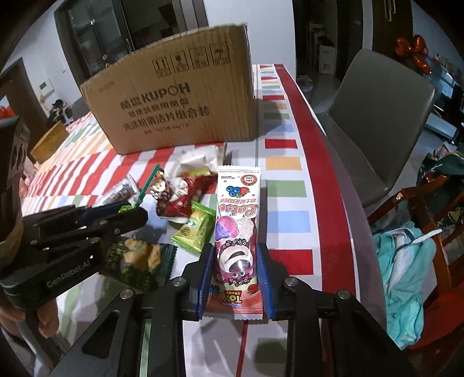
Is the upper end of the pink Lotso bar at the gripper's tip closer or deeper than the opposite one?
deeper
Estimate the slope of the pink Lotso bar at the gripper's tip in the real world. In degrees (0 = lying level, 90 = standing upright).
4 deg
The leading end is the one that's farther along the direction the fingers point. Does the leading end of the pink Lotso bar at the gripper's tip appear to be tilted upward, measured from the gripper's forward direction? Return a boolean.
true
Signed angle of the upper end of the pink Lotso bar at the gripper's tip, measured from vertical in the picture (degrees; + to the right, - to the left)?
2
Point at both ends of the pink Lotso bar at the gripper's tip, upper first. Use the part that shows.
x=239, y=166 and x=232, y=319
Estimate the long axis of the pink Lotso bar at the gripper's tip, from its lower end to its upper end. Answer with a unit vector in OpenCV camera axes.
(0.05, -0.83, 0.56)
